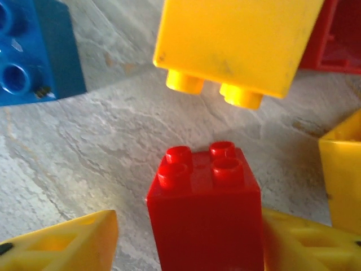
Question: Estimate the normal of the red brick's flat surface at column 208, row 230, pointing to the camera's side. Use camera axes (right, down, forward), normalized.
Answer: [-0.06, 0.35, -0.93]

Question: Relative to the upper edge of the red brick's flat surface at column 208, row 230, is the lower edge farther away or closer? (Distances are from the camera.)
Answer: farther away

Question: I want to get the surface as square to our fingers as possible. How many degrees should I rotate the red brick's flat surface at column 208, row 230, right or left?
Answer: turn it right by 3°

